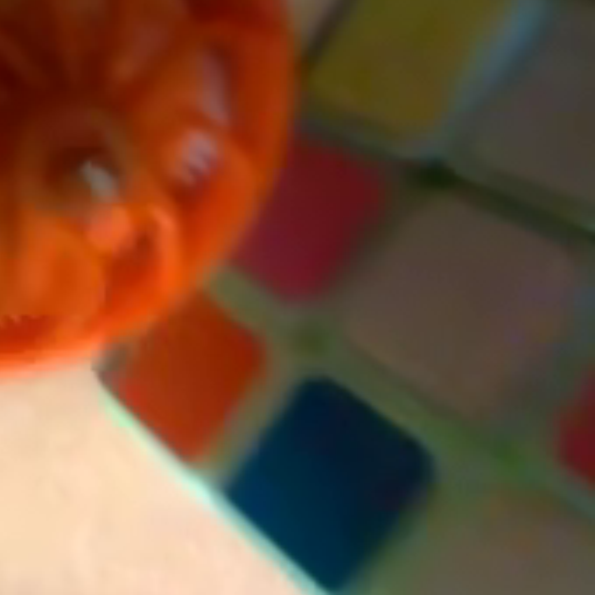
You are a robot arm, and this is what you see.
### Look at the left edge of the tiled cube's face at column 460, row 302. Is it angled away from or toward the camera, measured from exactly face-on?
away

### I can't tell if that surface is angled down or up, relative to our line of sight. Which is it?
up

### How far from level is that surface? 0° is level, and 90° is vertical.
86 degrees

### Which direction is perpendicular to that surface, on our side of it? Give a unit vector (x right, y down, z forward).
[-0.59, -0.32, -0.74]

